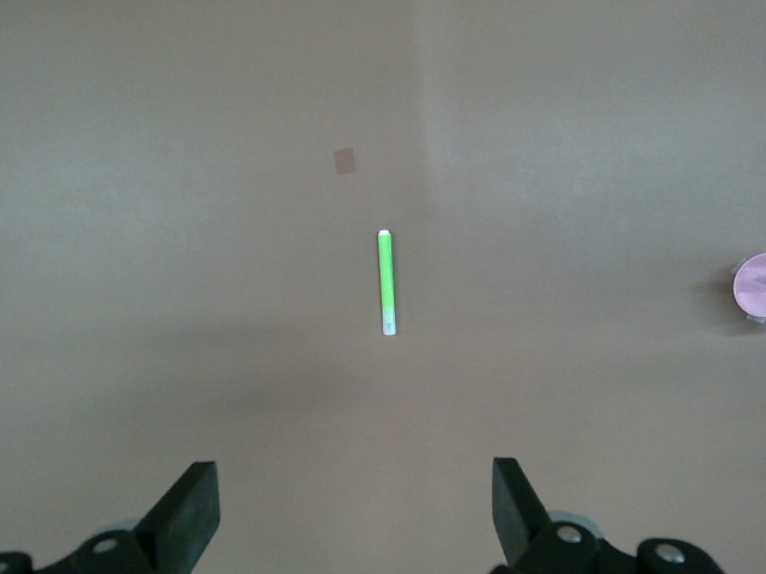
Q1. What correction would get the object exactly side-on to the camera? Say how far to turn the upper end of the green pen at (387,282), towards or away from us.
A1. Turn it away from us by 5 deg.

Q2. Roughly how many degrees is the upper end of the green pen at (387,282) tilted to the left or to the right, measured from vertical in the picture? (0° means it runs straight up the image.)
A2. Left by 3 deg.

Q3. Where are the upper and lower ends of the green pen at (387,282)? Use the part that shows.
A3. (384,230) and (389,335)

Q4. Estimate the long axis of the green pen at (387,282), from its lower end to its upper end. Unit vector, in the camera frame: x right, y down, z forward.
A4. x=-0.05, y=-0.99, z=-0.09

